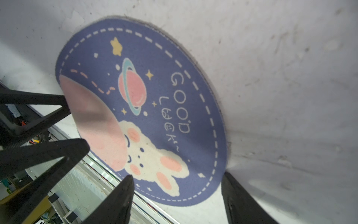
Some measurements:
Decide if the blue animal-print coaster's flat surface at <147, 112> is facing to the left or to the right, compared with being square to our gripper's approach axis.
to the left

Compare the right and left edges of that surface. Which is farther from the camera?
the left edge

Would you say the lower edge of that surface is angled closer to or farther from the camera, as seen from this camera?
farther from the camera

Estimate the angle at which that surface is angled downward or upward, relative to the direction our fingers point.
downward by 1°

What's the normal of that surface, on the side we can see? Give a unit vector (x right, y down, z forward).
(-0.41, 0.43, -0.81)

